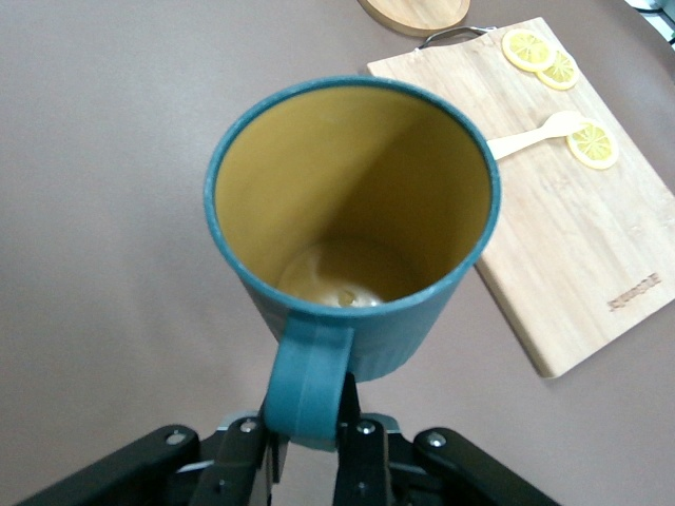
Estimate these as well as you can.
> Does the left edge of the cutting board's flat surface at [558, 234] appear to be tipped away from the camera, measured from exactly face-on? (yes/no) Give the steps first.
Normal (right, down, forward): [0.18, -0.32, -0.93]
Result: no
